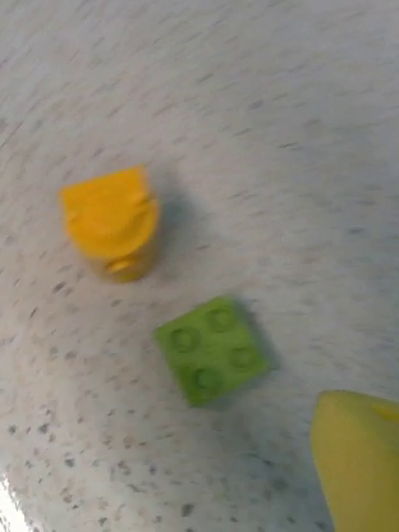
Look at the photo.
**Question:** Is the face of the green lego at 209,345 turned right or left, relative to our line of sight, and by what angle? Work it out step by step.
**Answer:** Normal (right, down, forward): (0.10, -0.22, -0.97)
Result: 7° right

